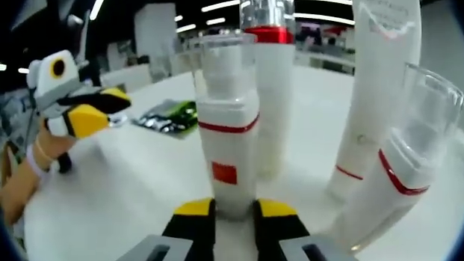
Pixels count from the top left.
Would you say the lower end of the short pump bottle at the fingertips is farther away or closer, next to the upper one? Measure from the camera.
Farther away

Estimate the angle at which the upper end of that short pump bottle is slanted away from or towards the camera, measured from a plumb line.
5 degrees away

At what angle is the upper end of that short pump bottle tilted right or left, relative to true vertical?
1 degree right

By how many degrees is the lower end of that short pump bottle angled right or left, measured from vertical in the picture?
4 degrees right

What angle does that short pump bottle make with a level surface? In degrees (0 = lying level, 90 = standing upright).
85 degrees

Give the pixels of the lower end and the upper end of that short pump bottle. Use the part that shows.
column 236, row 218 and column 224, row 33

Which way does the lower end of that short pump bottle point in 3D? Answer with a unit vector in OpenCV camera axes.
(0.05, 0.89, 0.45)

